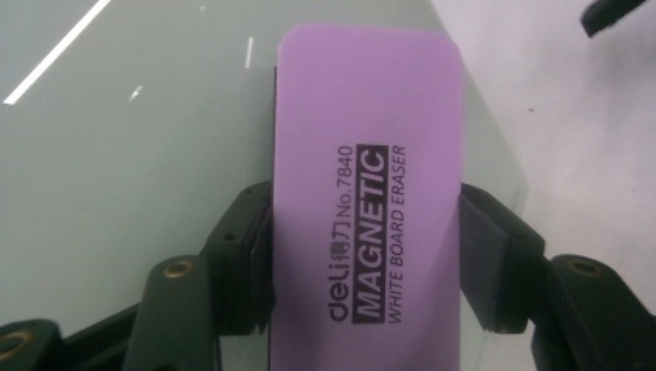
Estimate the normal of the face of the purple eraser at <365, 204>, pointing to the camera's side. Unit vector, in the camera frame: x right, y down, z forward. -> x=0.07, y=-0.05, z=-1.00
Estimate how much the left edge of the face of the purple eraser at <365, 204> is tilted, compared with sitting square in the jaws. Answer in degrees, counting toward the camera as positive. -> 4
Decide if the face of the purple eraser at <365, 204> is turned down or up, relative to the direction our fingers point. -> up
